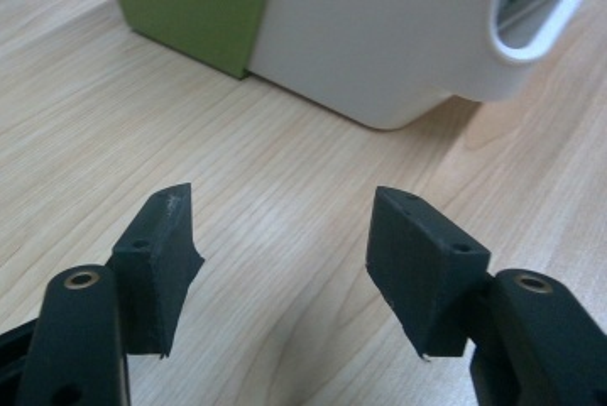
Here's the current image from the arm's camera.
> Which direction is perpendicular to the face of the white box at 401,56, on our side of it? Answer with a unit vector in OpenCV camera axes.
x=-0.62, y=0.63, z=-0.48
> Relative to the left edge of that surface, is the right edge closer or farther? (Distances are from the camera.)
closer
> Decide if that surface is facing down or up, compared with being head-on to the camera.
down
